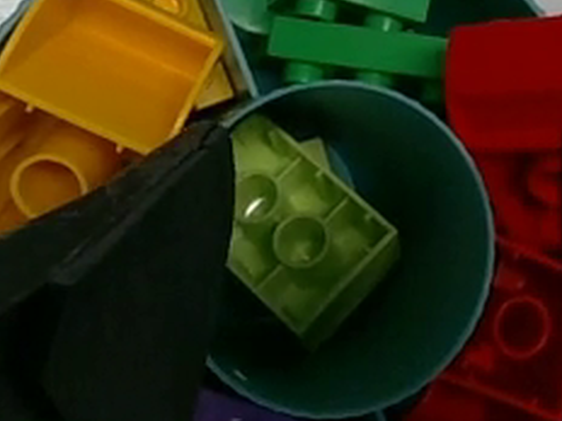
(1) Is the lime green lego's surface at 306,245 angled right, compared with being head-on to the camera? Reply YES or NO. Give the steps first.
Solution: Normal (right, down, forward): x=0.22, y=0.13, z=-0.97
Result: YES
